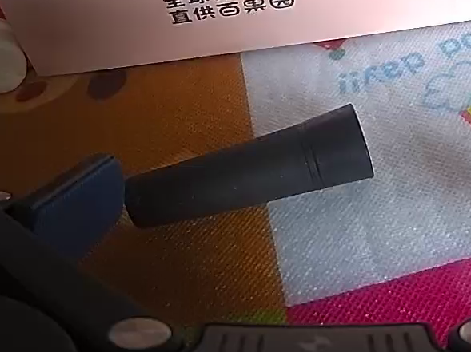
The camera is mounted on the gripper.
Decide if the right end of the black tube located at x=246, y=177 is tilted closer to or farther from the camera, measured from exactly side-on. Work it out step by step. Ends: right x=365, y=140; left x=126, y=209
Axis, left to right (right, down, forward): (0.89, -0.26, -0.37)
Result: Closer.
